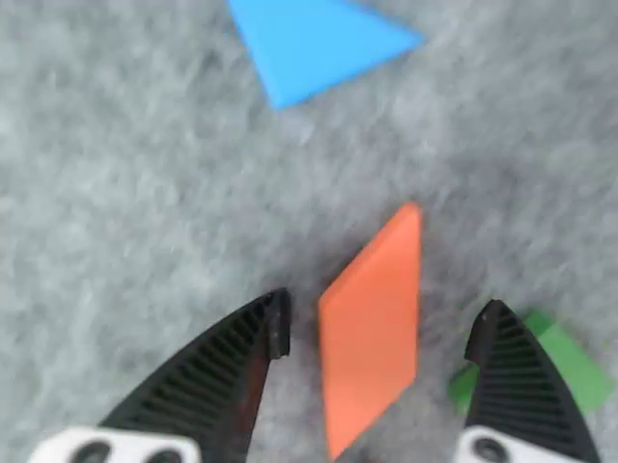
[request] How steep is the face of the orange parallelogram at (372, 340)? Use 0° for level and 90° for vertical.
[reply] 1°.
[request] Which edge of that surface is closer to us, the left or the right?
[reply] The left edge.
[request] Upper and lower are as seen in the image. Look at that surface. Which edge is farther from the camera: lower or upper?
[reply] The lower edge.
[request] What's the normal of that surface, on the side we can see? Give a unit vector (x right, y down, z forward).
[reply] (0.10, 0.32, -0.94)
